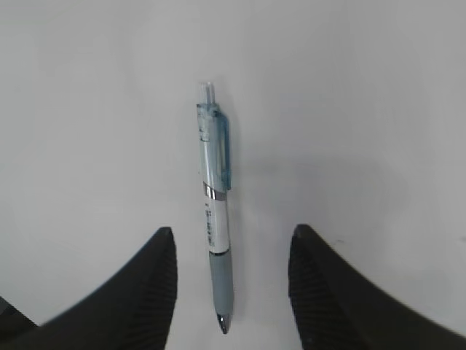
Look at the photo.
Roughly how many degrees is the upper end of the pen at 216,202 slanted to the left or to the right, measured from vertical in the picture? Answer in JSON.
{"direction": "left", "degrees": 4}

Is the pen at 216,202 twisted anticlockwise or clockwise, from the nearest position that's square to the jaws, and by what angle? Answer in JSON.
{"direction": "anticlockwise", "degrees": 3}

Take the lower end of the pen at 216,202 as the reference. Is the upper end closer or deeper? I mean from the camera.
closer

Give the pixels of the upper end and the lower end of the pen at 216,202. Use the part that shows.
208,82 and 224,333

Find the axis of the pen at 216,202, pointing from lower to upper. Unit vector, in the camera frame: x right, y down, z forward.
[-0.05, -0.96, -0.26]

